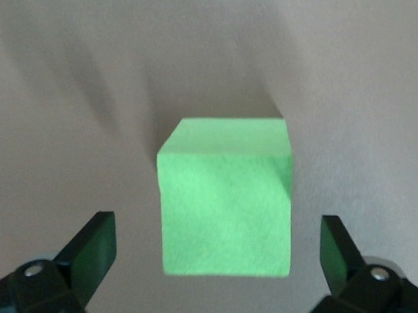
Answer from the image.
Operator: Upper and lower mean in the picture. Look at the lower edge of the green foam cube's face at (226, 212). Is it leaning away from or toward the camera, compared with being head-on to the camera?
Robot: away from the camera
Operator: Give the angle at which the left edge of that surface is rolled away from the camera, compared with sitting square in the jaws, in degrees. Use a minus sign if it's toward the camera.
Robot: 0
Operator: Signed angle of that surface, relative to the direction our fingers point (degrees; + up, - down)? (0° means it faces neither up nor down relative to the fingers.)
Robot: -7
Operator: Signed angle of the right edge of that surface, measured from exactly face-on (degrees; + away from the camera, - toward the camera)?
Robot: -2
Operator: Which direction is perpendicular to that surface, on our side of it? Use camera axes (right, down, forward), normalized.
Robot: x=-0.08, y=0.35, z=-0.93
